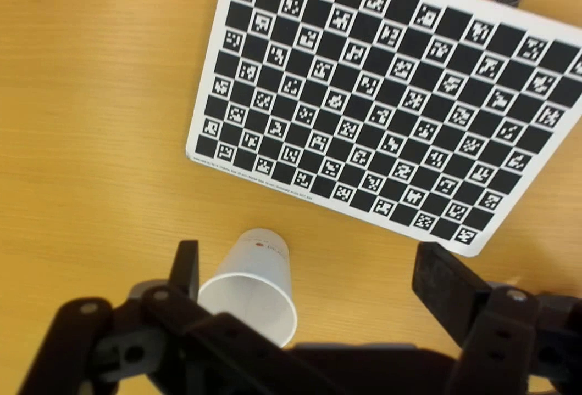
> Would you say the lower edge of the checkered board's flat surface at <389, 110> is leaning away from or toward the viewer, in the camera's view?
away from the viewer
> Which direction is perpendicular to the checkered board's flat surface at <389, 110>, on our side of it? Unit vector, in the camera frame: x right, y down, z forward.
x=-0.11, y=0.45, z=-0.89
